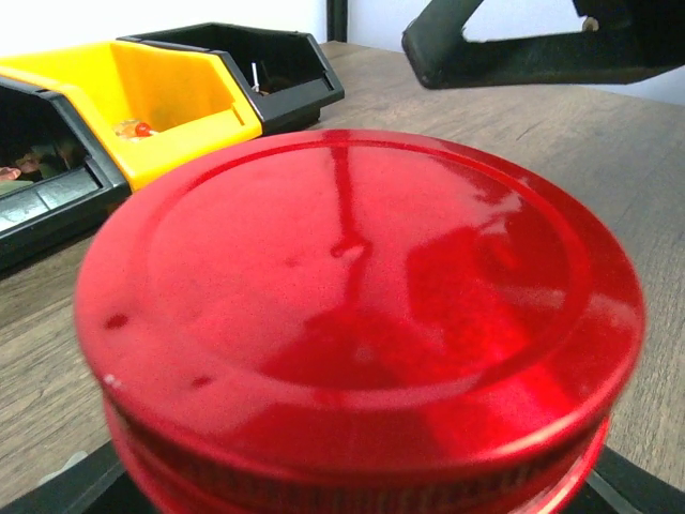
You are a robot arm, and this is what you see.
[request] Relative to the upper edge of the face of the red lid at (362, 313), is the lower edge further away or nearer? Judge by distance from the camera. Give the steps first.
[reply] Normal (right, down, forward): x=0.05, y=-0.72, z=-0.70
Result: Nearer
